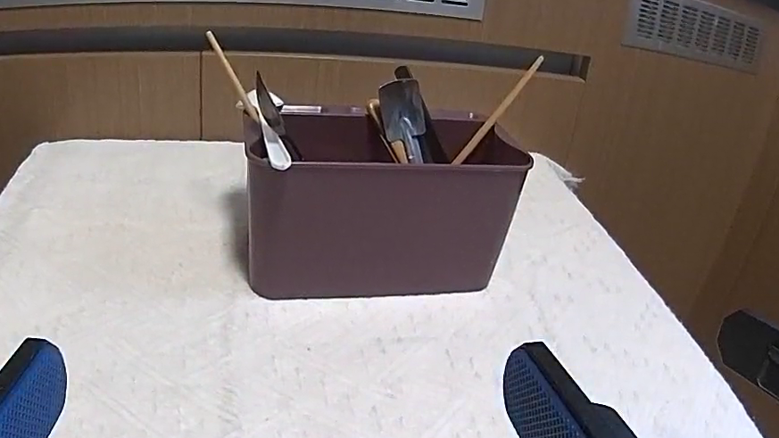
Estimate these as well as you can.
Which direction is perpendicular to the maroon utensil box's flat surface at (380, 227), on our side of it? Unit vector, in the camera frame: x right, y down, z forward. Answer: (0.24, 0.56, -0.79)
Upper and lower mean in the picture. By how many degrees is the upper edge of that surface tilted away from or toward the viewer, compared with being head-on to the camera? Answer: Toward the viewer by 36 degrees.
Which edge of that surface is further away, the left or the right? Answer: The right edge.
